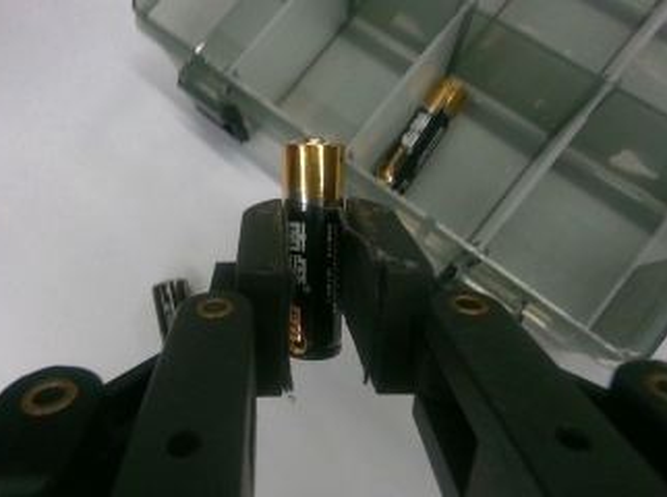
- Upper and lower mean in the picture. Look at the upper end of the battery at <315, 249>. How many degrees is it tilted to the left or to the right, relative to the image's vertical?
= 2 deg to the left
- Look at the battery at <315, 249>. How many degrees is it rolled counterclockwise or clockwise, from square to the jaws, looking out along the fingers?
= 3 deg counterclockwise
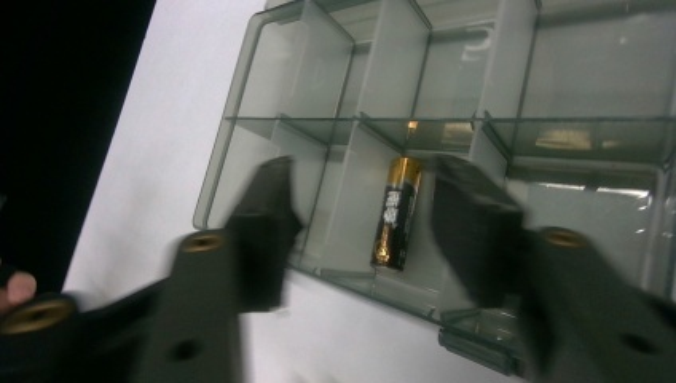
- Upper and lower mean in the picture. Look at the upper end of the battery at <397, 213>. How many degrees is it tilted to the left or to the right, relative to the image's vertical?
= 9 deg to the right
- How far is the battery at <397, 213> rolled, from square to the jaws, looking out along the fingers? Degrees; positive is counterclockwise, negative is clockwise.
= -11
